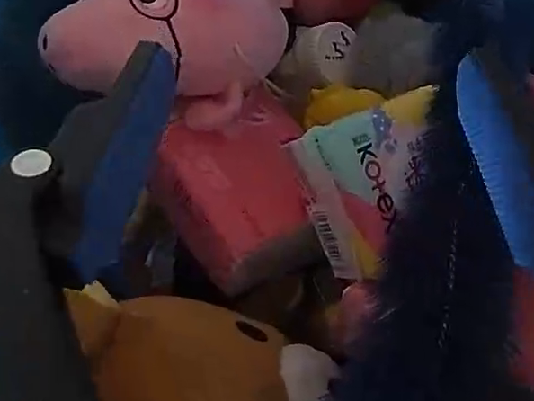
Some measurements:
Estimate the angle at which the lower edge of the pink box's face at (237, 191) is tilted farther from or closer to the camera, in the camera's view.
23 degrees closer
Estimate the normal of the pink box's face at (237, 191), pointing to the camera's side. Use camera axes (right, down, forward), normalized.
[0.01, -0.38, -0.93]
